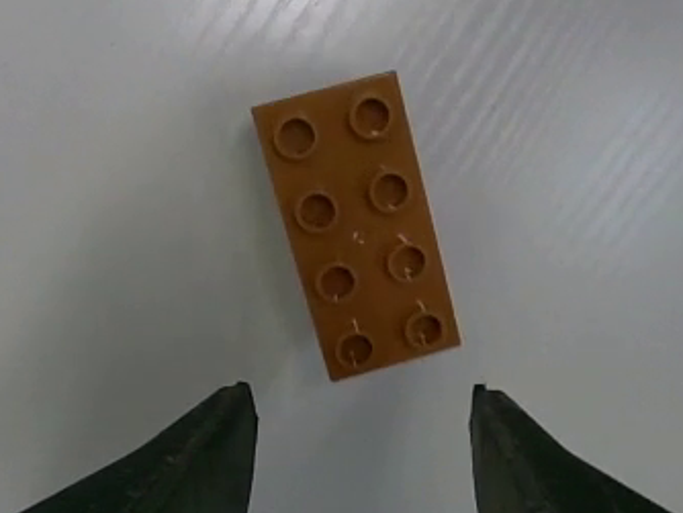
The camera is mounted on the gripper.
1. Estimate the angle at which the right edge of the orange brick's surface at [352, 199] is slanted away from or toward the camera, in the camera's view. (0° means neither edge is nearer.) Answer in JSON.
{"direction": "away", "degrees": 3}
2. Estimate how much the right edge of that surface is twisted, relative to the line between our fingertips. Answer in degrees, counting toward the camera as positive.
-6
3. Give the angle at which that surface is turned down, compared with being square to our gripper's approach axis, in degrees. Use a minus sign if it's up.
-36
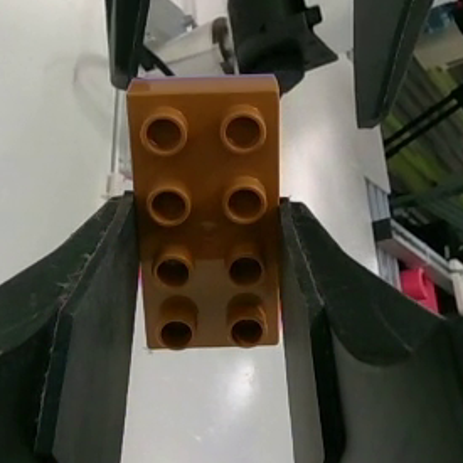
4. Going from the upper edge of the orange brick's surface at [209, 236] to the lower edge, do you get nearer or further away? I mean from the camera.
further away
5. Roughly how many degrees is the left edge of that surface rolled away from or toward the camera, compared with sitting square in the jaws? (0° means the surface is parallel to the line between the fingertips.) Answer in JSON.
{"direction": "toward", "degrees": 2}
